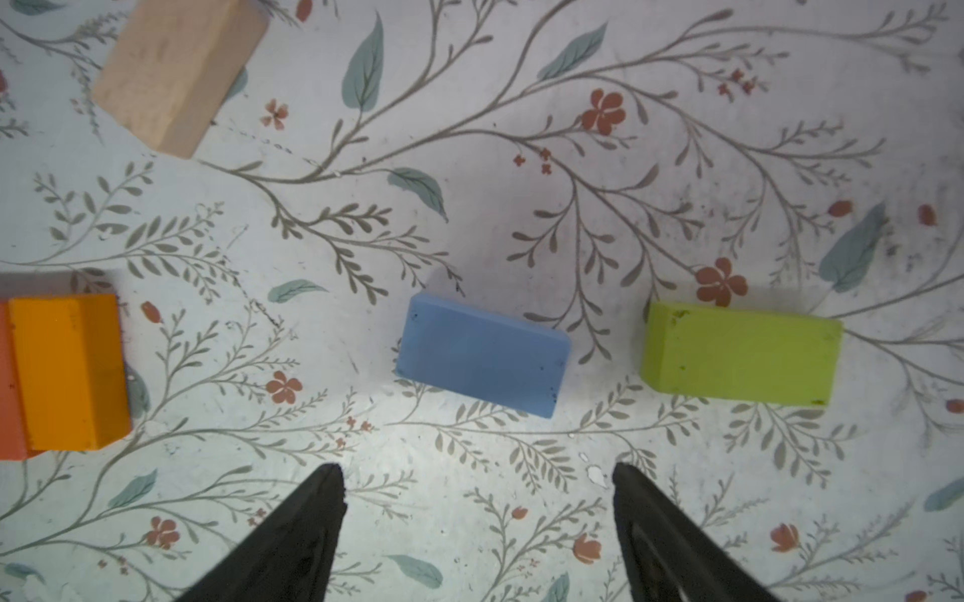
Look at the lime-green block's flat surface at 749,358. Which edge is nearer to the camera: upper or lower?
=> upper
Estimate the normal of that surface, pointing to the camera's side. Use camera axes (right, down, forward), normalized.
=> (-0.03, 0.15, -0.99)
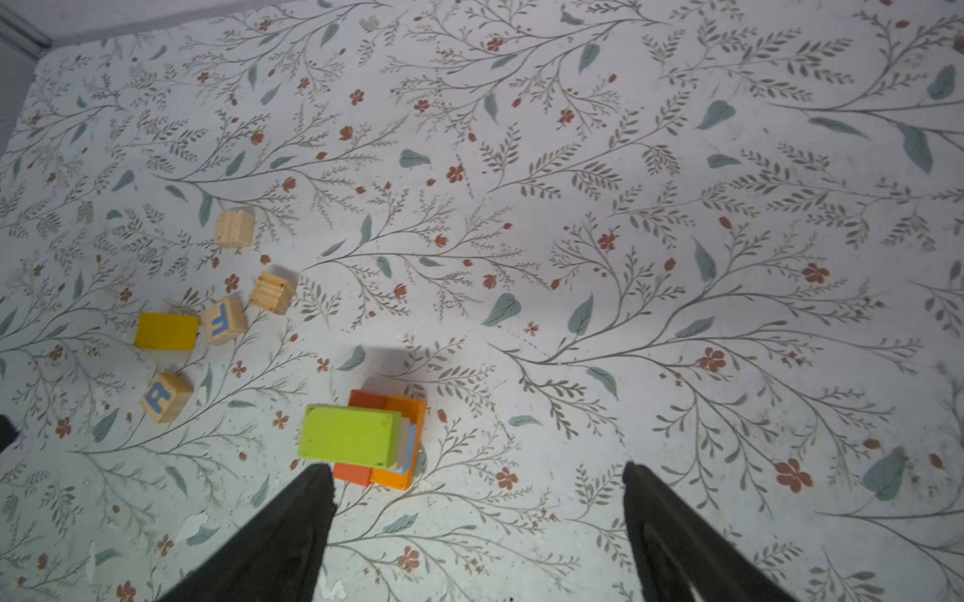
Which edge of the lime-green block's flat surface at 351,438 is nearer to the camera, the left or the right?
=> right
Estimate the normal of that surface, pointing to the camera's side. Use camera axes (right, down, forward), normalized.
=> (-0.15, -0.21, -0.97)
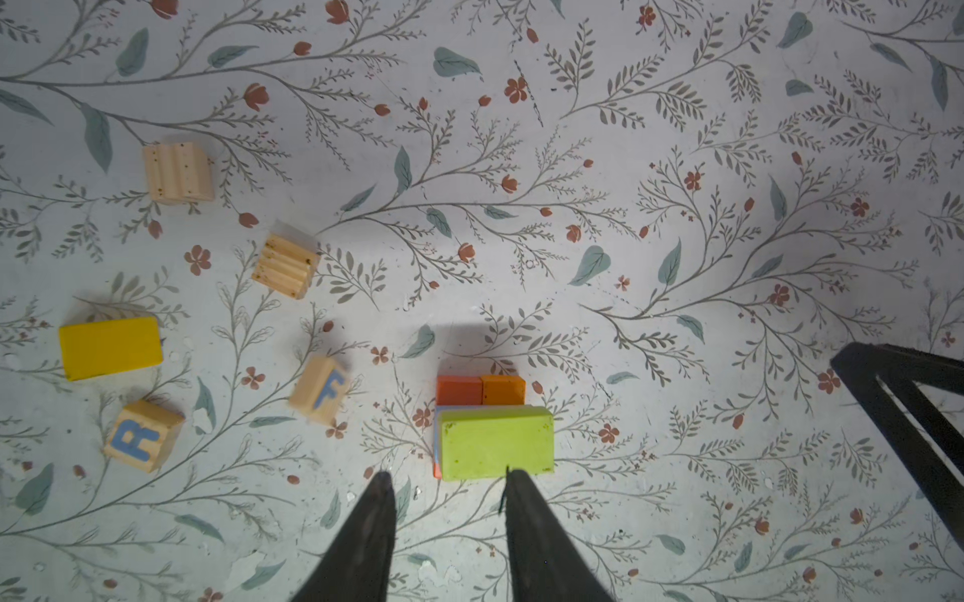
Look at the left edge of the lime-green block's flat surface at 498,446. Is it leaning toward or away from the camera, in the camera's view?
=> toward
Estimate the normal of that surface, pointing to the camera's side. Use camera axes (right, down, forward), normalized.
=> (0.19, 0.05, -0.98)
